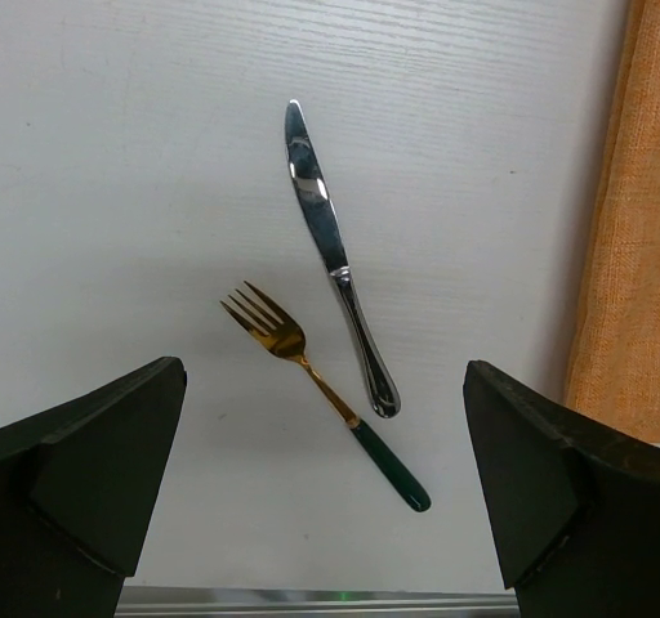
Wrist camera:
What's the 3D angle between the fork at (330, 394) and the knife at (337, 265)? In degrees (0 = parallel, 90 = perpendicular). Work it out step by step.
Ends: upper (239, 286); lower (427, 509)
Axis, lower to upper (right, down, forward): (-0.60, -0.76, -0.23)
Other ends: upper (281, 104); lower (390, 417)
Other axis, lower to upper: (-0.32, -0.90, -0.30)
Result: 18°
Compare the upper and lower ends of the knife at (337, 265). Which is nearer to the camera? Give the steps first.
Ends: lower (390, 417); upper (281, 104)
Axis, upper to lower (right, down, forward): (0.32, 0.90, 0.30)
Result: upper
